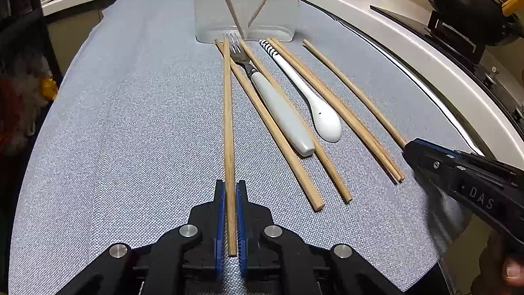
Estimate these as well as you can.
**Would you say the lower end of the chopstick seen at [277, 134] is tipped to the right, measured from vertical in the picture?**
yes

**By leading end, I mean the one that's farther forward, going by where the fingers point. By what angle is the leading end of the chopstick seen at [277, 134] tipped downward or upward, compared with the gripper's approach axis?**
upward by 30 degrees

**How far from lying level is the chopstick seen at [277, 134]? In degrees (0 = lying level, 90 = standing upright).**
0 degrees

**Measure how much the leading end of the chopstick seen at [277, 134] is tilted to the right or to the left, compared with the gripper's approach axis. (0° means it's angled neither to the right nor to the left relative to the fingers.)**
to the left by 19 degrees

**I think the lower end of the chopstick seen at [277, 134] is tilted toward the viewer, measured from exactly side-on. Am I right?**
yes

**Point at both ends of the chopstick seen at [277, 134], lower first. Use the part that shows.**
[320, 209] and [230, 61]

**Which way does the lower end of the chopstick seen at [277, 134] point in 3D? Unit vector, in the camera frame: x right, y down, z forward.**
(0.38, 0.73, -0.57)

